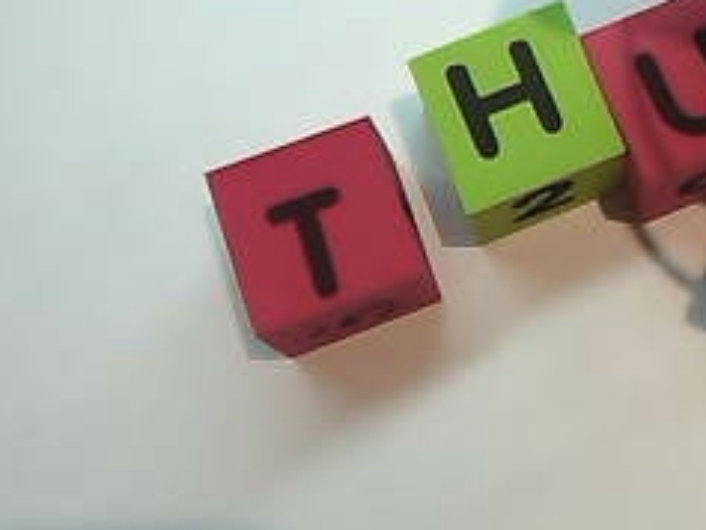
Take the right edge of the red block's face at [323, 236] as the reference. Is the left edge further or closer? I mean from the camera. Further
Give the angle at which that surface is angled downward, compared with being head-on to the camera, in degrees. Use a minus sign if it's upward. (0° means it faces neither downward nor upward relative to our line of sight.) -13
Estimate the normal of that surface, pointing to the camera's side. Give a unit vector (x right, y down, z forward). x=-0.16, y=-0.19, z=-0.97
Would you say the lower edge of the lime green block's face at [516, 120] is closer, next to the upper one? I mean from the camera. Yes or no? Yes
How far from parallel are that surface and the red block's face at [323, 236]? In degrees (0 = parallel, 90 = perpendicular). 1 deg
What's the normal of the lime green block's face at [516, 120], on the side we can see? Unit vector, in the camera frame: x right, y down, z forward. x=-0.16, y=-0.17, z=-0.97
